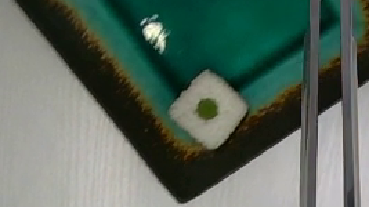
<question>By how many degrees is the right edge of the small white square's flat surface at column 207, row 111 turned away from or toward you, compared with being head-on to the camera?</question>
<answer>7 degrees toward</answer>
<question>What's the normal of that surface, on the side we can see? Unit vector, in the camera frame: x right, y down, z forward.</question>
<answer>(-0.15, -0.09, -0.98)</answer>
